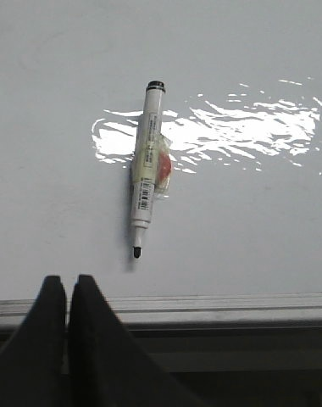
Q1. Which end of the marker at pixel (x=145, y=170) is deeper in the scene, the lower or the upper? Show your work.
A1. Ends: upper (x=154, y=80); lower (x=137, y=257)
Axis, lower to upper (right, down, forward): [0.08, -0.95, 0.29]
Result: upper

